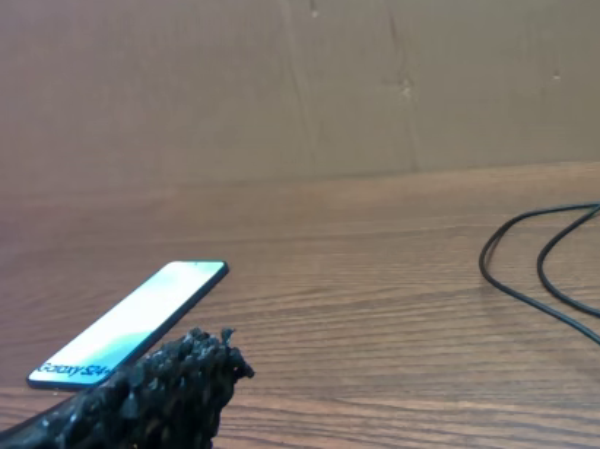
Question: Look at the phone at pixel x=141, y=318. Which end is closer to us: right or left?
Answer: left

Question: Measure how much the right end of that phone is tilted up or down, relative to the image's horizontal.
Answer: up by 39 degrees

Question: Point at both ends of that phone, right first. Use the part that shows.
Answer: x=219, y=255 and x=42, y=396

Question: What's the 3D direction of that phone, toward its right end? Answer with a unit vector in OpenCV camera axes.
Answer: [0.53, -0.50, 0.68]

